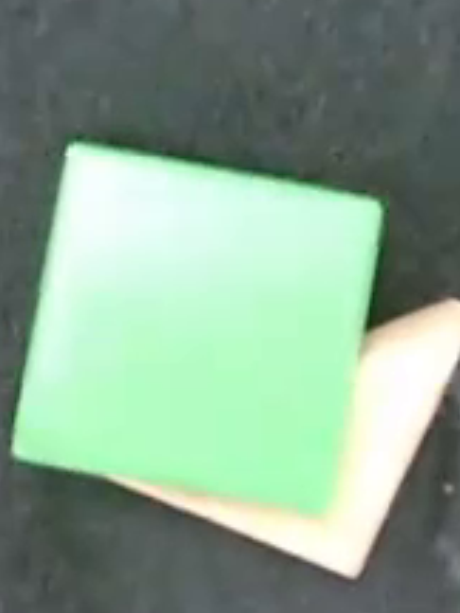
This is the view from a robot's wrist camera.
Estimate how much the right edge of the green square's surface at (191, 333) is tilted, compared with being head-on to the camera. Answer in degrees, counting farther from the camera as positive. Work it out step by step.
Normal (right, down, forward): (0.13, 0.00, -0.99)
Result: 6
